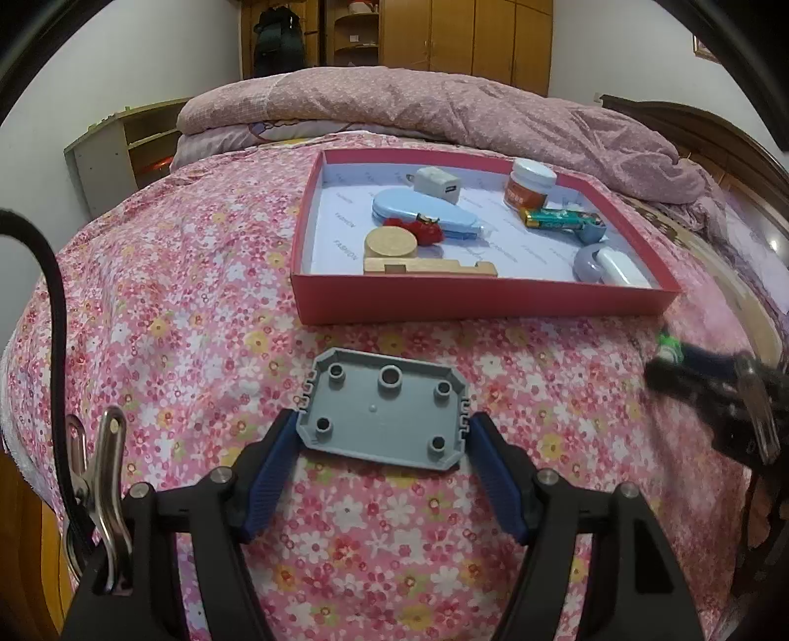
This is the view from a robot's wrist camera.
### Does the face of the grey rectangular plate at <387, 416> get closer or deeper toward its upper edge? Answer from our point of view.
Deeper.

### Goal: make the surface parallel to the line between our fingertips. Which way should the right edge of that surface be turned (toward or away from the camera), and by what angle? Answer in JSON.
{"turn": "none", "degrees": 0}

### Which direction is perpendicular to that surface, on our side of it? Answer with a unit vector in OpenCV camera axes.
[0.05, -0.57, -0.82]

